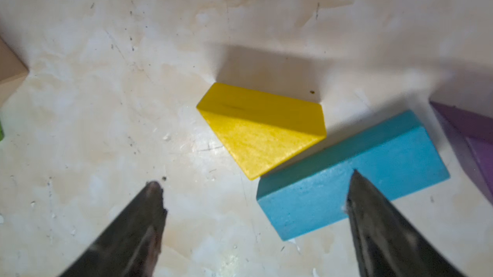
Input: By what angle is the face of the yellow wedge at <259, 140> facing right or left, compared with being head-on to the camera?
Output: Left by 10°
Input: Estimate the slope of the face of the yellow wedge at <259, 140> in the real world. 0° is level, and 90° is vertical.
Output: 1°
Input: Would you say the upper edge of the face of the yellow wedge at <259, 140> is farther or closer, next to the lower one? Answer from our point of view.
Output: Closer
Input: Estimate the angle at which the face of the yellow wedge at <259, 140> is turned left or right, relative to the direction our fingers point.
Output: Left by 8°
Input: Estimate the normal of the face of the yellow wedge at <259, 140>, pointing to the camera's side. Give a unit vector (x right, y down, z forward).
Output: [-0.19, 0.52, -0.83]
